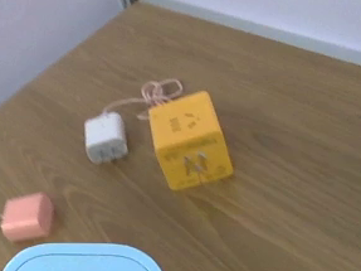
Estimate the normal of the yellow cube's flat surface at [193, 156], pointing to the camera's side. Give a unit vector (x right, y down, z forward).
[0.14, 0.65, -0.74]
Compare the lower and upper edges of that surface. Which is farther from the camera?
Lower.
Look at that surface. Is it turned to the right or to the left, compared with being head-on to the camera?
Right.
